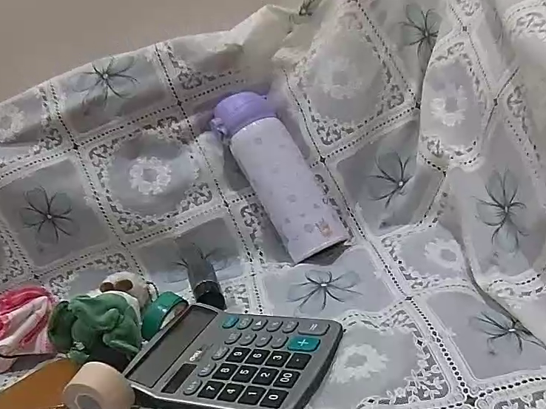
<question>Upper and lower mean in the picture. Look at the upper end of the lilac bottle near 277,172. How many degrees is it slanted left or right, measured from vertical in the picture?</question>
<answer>left by 28 deg</answer>
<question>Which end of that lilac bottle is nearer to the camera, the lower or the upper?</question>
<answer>lower</answer>
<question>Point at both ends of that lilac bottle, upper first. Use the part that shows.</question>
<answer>233,93 and 319,253</answer>
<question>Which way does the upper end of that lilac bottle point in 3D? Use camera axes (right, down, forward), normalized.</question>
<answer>[-0.43, -0.88, 0.21]</answer>
